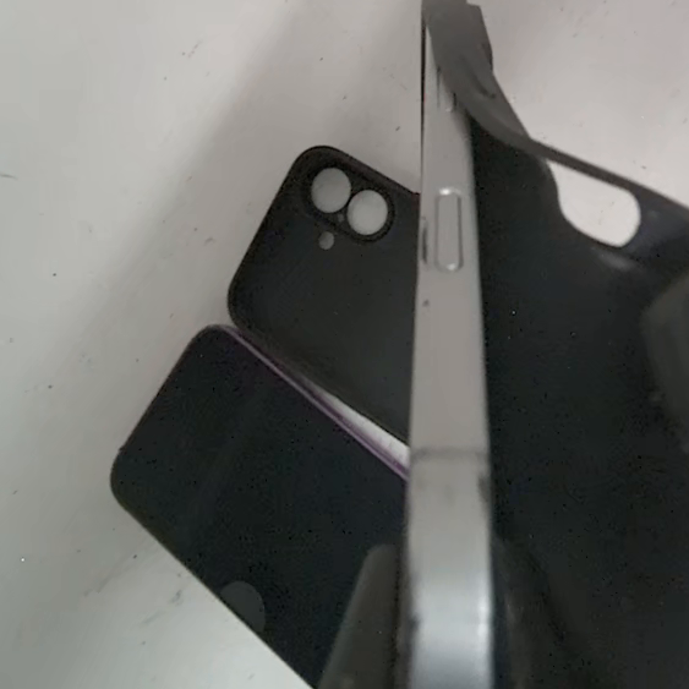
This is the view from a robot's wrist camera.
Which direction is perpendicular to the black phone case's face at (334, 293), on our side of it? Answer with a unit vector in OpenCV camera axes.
[-0.30, -0.04, -0.95]
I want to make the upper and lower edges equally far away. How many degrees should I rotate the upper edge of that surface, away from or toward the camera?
Turn it 6 deg toward the camera.
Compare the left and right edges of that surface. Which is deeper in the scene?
The left edge.
